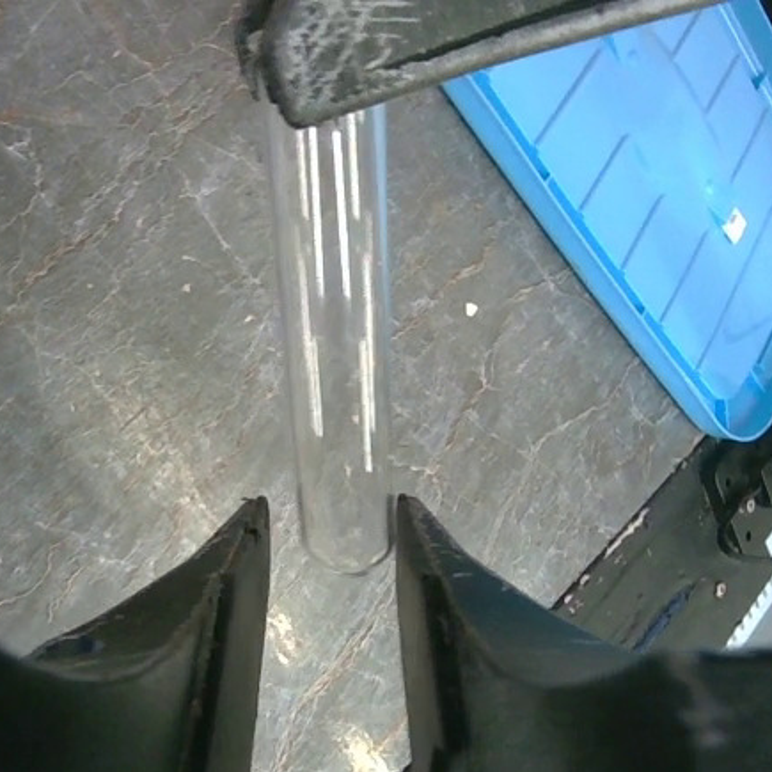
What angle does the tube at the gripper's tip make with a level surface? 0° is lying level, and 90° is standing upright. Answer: 20 degrees.
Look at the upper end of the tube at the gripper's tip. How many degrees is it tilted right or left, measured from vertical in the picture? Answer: 4 degrees left.
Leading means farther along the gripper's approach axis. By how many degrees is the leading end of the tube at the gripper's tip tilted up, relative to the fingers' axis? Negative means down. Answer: 65
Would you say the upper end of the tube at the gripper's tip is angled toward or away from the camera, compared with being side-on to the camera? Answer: Toward.
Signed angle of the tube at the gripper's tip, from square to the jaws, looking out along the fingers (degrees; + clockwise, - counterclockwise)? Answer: -4
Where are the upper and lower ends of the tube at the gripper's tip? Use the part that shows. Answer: (x=320, y=96) and (x=352, y=572)
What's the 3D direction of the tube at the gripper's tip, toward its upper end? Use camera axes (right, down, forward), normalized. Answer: (-0.04, -0.93, -0.37)
